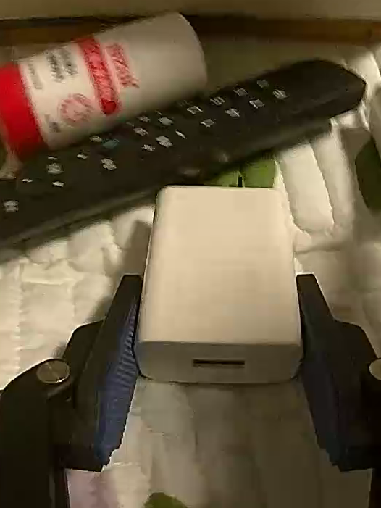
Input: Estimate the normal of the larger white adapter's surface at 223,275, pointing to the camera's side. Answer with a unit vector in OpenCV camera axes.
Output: (-0.03, -0.63, -0.77)
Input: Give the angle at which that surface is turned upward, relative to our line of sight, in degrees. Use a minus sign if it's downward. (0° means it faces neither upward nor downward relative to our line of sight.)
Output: 37
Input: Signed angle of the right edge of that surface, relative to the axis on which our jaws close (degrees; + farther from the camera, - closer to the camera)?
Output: 0
